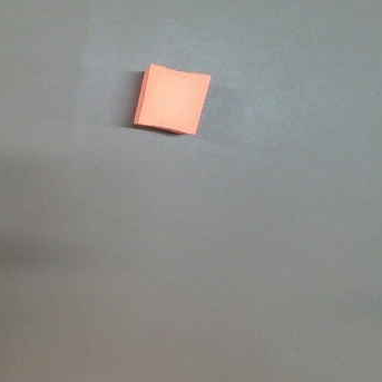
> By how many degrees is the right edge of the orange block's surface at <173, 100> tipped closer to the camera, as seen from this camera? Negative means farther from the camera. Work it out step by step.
Normal (right, down, forward): [0.15, 0.18, -0.97]
Result: -6
